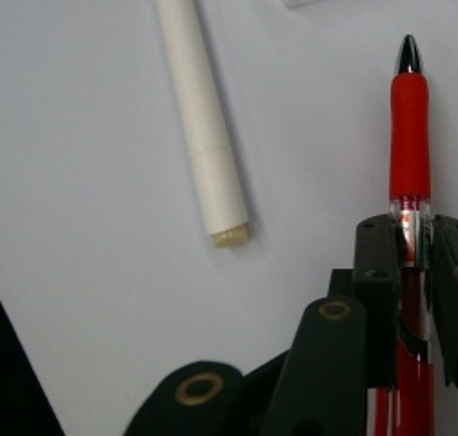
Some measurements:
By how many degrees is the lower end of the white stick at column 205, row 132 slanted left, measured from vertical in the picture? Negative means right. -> -12
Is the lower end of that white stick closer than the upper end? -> Yes.
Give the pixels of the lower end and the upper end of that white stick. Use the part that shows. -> column 230, row 245 and column 176, row 0
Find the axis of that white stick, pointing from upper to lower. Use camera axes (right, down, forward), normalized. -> x=0.20, y=0.91, z=-0.36
